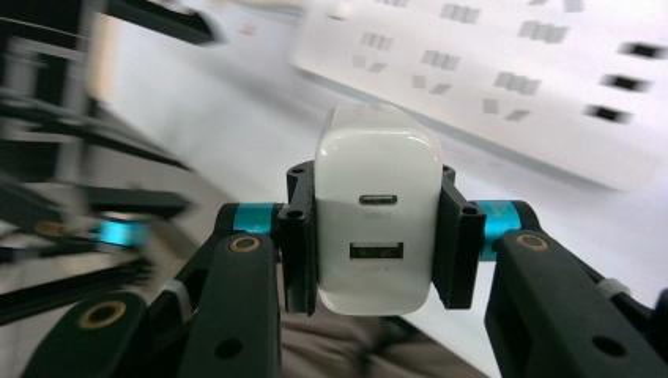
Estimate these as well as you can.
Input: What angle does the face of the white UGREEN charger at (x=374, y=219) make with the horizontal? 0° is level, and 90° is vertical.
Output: 32°.
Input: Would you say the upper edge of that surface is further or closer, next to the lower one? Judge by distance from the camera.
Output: Closer.
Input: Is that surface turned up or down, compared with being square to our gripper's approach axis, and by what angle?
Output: 0°.
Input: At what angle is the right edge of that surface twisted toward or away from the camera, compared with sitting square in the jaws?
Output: Toward by 2°.
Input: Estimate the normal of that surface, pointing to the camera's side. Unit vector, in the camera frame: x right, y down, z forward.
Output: x=-0.02, y=0.29, z=-0.96
